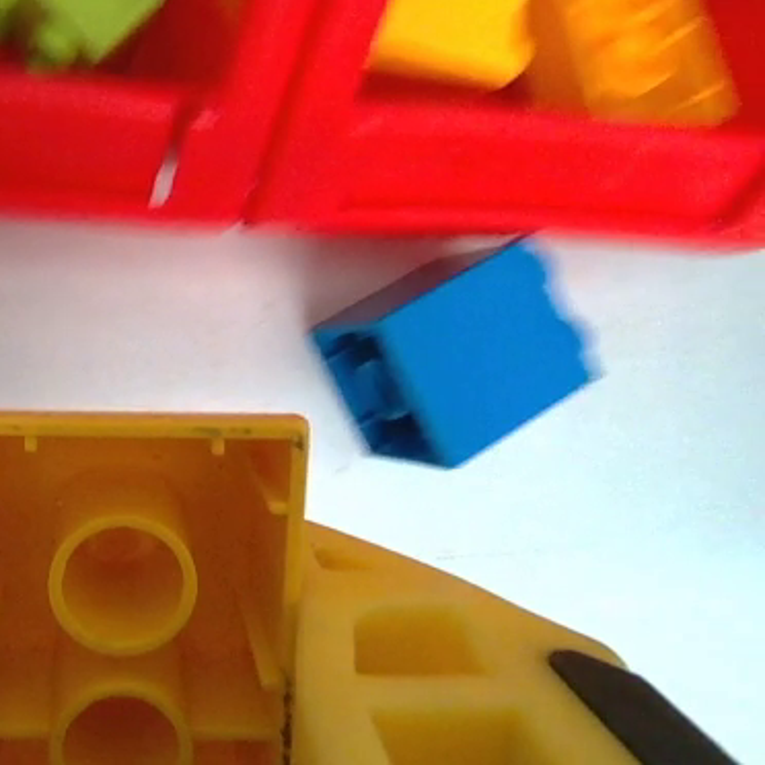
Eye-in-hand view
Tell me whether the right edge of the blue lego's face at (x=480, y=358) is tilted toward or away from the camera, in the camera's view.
Away
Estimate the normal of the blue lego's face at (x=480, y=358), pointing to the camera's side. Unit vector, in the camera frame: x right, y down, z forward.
[0.51, -0.01, -0.86]
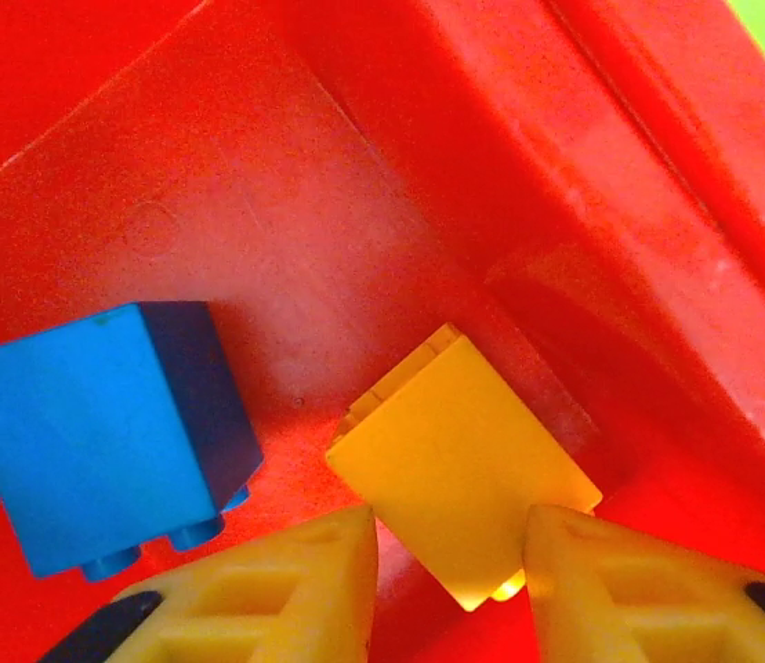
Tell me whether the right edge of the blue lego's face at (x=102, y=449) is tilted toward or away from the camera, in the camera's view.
Toward
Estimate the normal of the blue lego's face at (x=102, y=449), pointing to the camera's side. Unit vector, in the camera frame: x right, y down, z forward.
[-0.07, 0.07, -1.00]
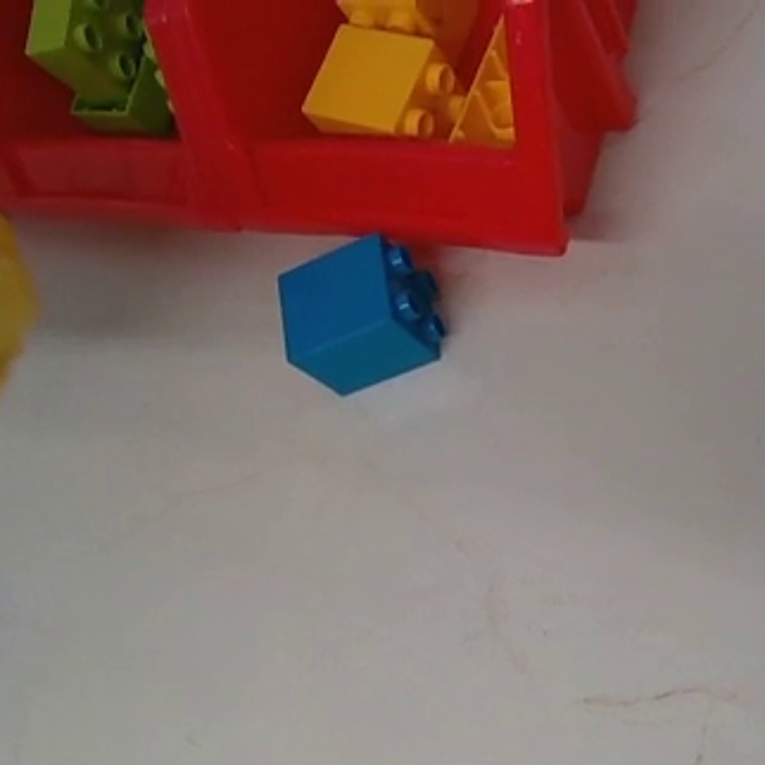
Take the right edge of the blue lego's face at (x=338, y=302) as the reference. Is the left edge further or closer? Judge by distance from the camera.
Further
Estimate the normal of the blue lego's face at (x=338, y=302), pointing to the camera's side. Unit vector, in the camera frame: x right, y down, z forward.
[-0.50, -0.33, -0.80]
